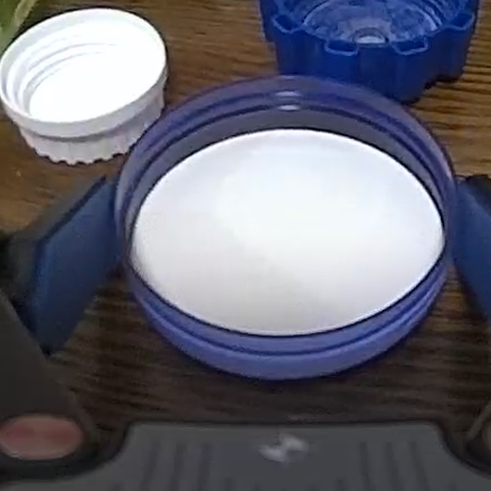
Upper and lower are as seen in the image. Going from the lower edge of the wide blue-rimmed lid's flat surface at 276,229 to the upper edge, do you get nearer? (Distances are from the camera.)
No.
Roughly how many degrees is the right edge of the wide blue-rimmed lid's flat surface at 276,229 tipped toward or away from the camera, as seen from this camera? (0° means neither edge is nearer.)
0°.
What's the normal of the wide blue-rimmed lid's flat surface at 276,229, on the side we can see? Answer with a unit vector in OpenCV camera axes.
(-0.03, -0.53, -0.85)
